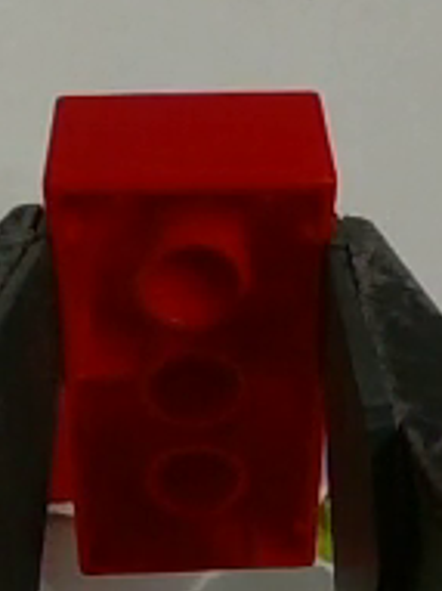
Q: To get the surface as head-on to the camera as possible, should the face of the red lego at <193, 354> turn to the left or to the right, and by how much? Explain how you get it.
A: Normal (right, down, forward): [0.05, 0.60, -0.80]
Result: turn it 2 degrees left
